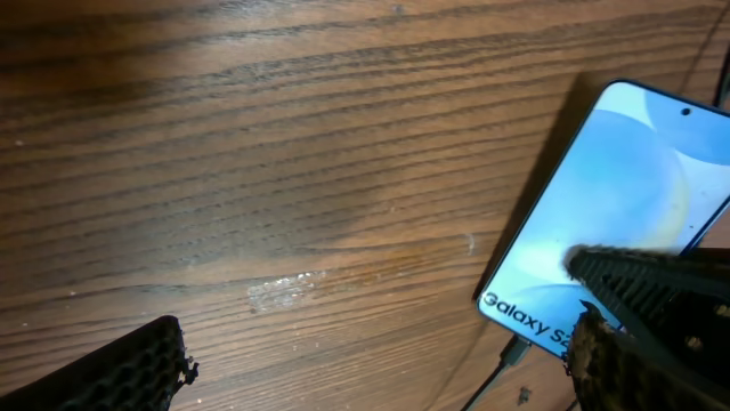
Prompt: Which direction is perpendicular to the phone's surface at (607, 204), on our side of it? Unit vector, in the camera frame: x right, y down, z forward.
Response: [-0.30, 0.36, -0.88]

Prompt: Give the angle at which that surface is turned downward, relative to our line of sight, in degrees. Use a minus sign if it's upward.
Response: 22

